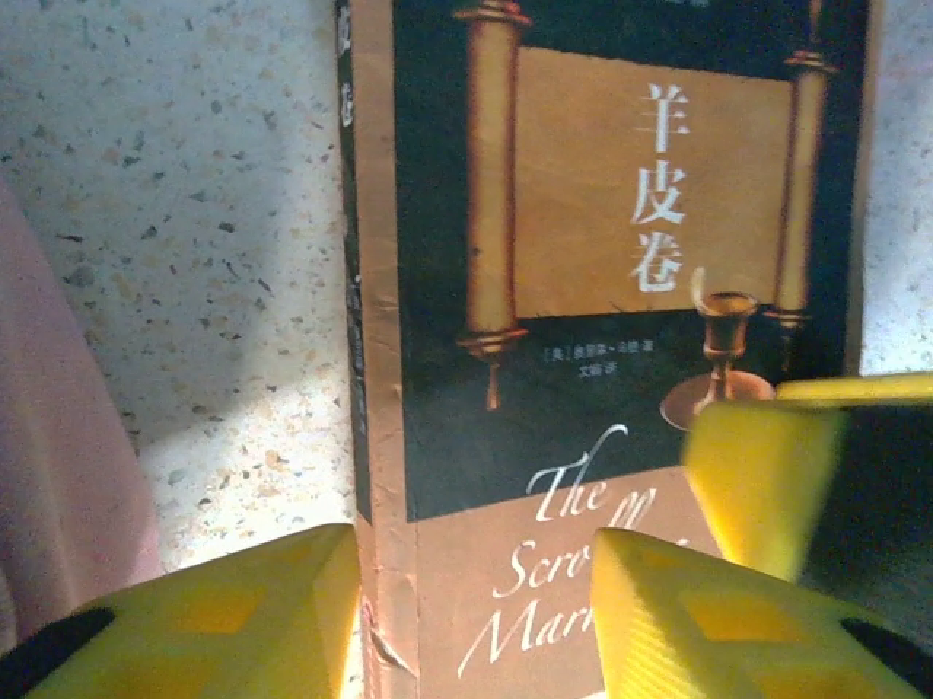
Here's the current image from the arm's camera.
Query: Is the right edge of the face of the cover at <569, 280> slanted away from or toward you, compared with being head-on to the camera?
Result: away
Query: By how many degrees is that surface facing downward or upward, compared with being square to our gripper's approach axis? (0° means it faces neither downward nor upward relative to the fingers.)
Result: 16° up
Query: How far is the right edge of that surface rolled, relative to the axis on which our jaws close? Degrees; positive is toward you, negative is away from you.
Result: -24
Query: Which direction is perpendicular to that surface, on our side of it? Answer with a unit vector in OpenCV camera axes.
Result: [0.38, 0.18, -0.91]
